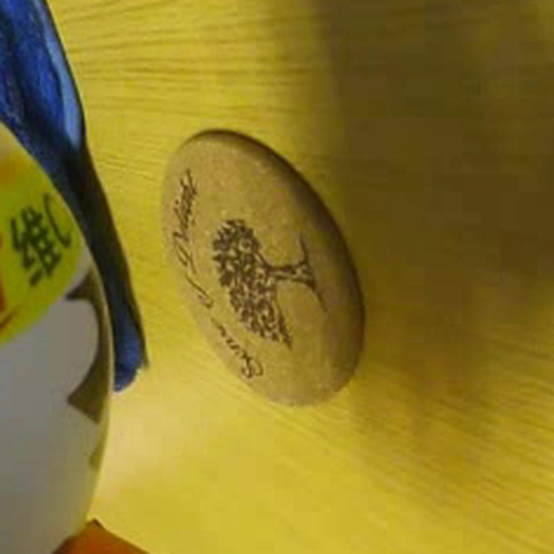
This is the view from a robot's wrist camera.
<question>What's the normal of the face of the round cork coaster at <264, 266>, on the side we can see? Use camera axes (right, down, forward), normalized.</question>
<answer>x=-0.76, y=0.40, z=-0.51</answer>
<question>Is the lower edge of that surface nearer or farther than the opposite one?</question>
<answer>Farther.</answer>
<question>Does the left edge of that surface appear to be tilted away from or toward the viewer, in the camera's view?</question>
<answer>Away from the viewer.</answer>
